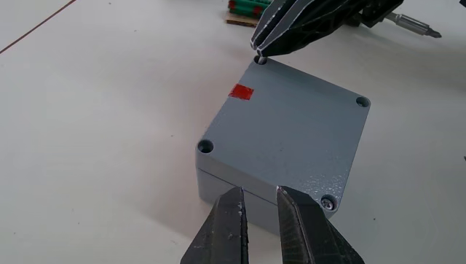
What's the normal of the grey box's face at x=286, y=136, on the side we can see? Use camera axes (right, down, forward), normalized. [0.07, -0.59, -0.81]
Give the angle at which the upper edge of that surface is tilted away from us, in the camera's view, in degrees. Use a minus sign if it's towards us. 36
